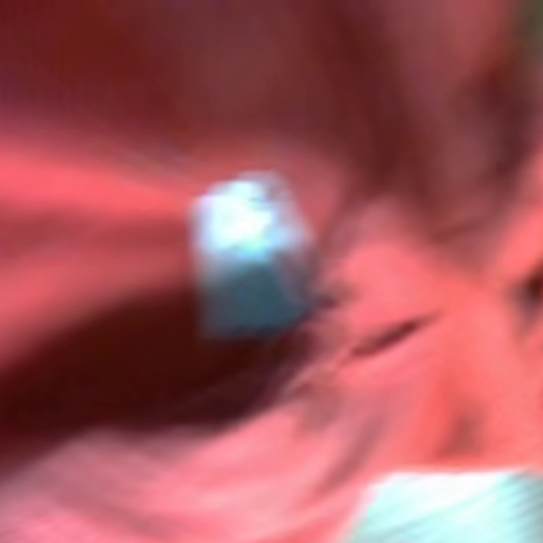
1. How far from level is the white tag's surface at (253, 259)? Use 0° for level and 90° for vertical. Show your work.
Normal (right, down, forward): x=-0.12, y=0.17, z=-0.98
Up: x=-0.09, y=0.29, z=-0.95
Result: 7 deg
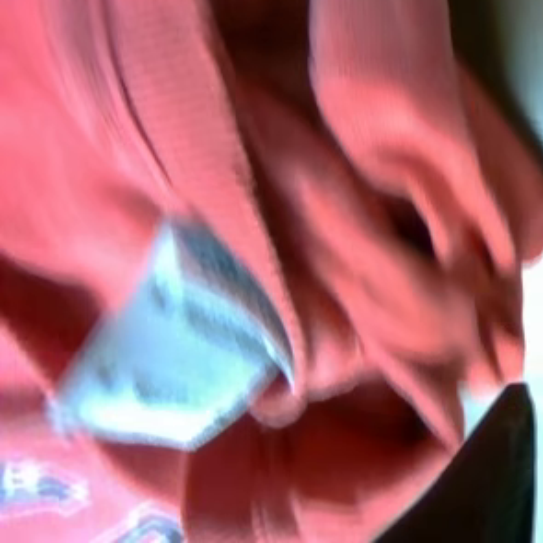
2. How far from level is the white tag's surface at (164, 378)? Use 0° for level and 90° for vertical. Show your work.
Normal (right, down, forward): x=-0.37, y=0.38, z=-0.85
Up: x=-0.34, y=0.58, z=-0.74
Result: 13 deg
